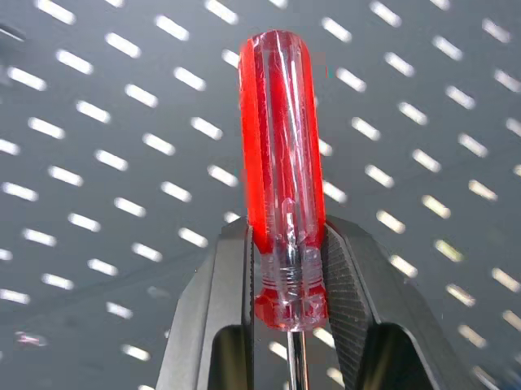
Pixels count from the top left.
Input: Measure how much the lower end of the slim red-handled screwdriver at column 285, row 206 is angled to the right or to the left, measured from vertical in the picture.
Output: 5° right
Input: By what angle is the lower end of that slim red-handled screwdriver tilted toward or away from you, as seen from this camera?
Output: 0°
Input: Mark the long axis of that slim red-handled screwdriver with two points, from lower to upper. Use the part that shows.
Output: column 301, row 389 and column 269, row 31
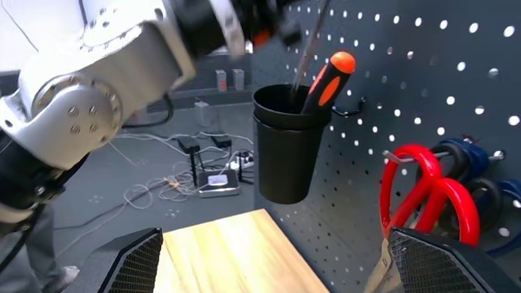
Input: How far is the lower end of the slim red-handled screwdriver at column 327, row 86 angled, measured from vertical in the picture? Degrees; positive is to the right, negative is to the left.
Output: -34
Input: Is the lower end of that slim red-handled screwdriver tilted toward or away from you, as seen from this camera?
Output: away
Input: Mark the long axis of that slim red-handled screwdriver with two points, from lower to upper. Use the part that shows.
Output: column 307, row 116 and column 349, row 54
